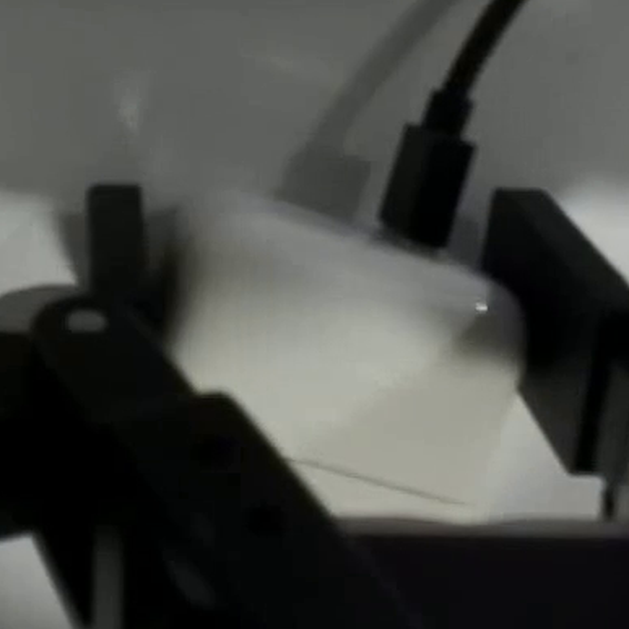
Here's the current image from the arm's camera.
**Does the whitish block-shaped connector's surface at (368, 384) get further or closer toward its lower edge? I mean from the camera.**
further

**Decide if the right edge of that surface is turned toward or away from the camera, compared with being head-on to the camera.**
away from the camera

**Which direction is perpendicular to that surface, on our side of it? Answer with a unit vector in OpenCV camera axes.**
(0.17, 0.33, -0.93)

